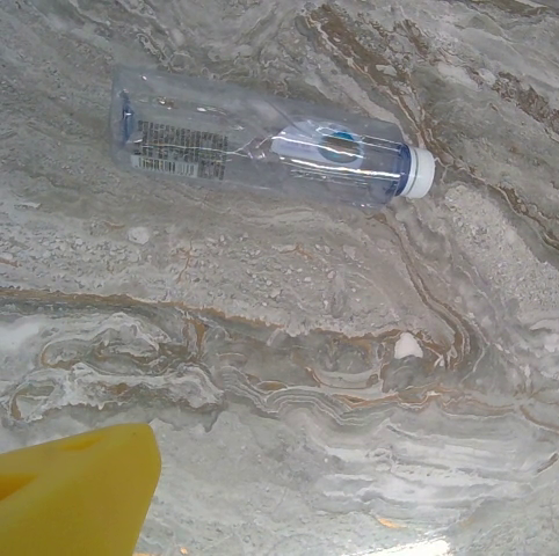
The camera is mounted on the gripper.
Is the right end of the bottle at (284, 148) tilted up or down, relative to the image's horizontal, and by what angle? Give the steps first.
Ends: right (432, 180); left (110, 113)
Result: 12° down
